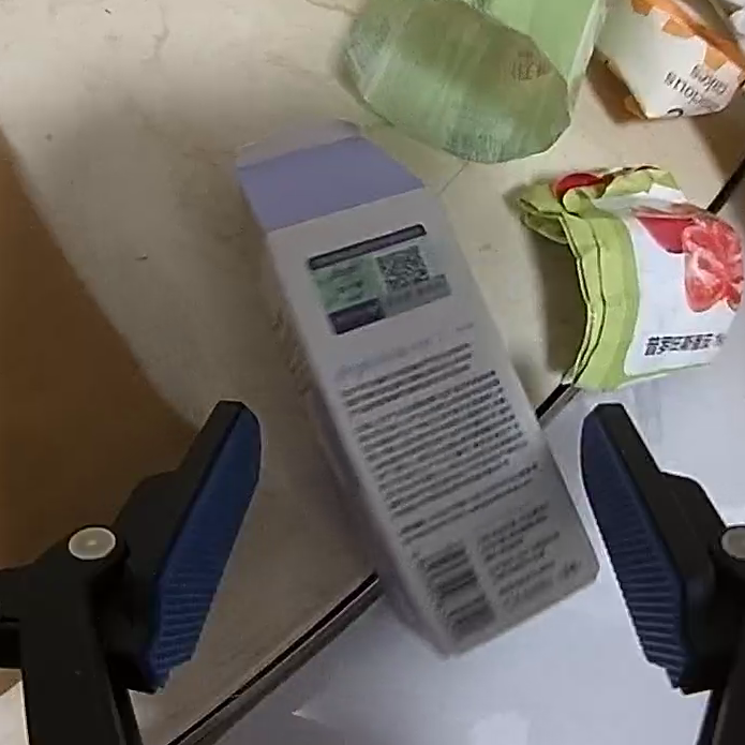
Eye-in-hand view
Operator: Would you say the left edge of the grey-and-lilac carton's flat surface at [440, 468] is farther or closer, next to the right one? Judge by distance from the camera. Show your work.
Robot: Normal (right, down, forward): [0.19, -0.10, -0.98]
Result: Closer
